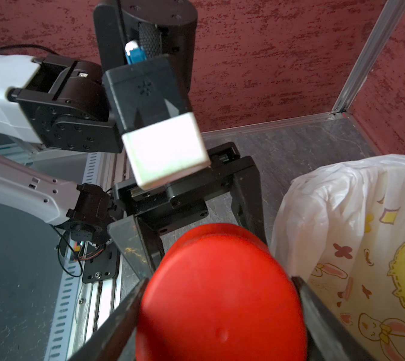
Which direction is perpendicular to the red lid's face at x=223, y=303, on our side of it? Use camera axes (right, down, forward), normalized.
[-0.06, -0.15, -0.99]
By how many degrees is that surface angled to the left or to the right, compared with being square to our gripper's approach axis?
Right by 1°.
